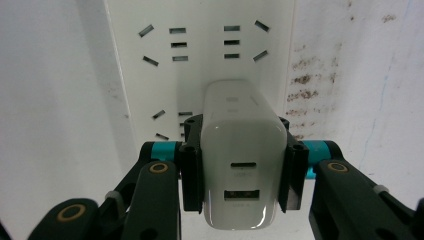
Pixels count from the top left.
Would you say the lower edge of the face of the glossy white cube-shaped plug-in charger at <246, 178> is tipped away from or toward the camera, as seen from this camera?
Away from the camera

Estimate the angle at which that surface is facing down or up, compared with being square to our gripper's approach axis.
Down by 5 degrees

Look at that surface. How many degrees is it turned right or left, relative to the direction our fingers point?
Right by 2 degrees

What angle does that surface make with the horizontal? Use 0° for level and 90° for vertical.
3 degrees

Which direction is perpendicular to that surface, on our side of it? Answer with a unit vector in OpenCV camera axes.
x=0.05, y=0.38, z=-0.92

